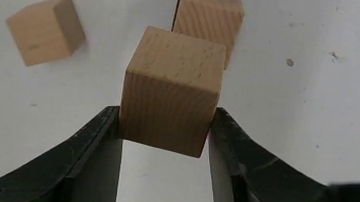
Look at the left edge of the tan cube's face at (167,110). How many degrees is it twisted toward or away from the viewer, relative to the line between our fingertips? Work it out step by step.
Normal (right, down, forward): x=-0.14, y=0.62, z=-0.77
Line between the fingertips: x=1.00, y=-0.01, z=0.00
Result: 8° away.

